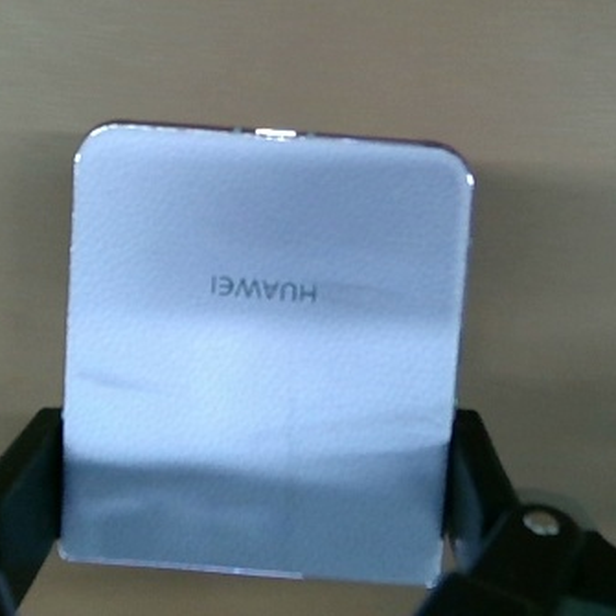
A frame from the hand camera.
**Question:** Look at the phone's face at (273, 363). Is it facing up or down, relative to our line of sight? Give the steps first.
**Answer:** Normal (right, down, forward): (-0.01, 0.24, -0.97)
Result: down

